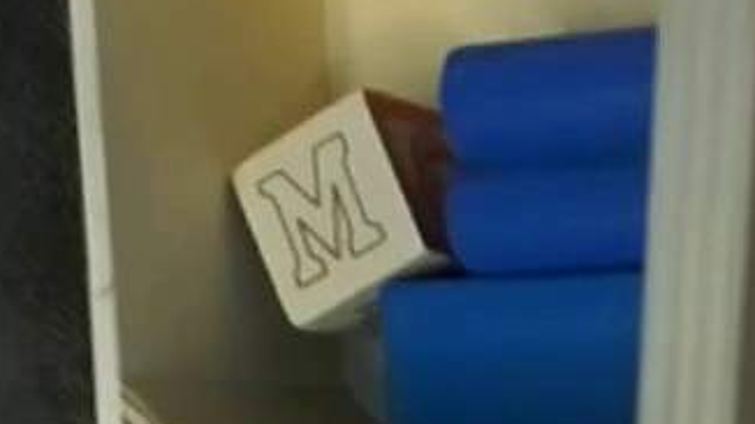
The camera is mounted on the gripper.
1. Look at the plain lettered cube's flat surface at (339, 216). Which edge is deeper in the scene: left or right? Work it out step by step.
Normal (right, down, forward): x=-0.56, y=-0.09, z=-0.82
Result: Left
